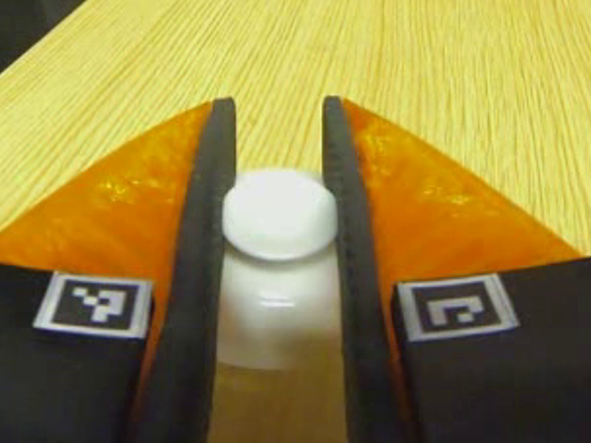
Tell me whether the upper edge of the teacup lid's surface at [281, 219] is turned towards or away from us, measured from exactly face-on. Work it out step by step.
Normal (right, down, forward): x=0.03, y=-0.56, z=-0.83
Result: Away from us
